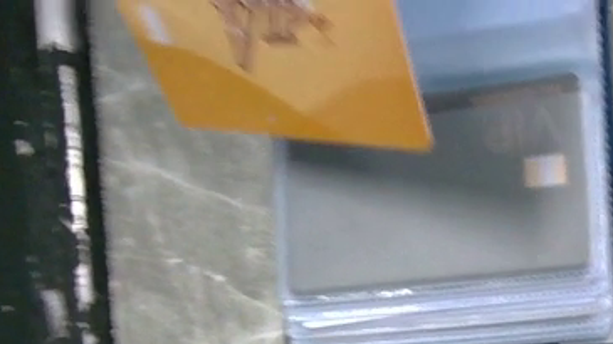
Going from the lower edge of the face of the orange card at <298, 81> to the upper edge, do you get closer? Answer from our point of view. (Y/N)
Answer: Y
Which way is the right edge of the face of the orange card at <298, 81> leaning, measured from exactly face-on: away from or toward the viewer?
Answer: toward
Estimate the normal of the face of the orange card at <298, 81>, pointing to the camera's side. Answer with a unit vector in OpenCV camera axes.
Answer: [-0.60, 0.46, -0.66]
